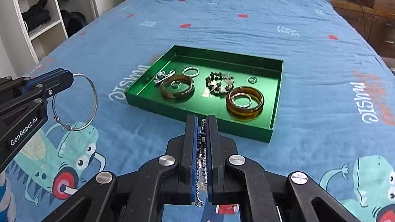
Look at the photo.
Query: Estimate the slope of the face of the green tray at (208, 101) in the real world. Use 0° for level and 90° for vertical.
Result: 1°
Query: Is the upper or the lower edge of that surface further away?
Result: the upper edge
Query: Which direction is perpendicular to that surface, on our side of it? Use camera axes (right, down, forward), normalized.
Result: [-0.09, -0.69, -0.72]
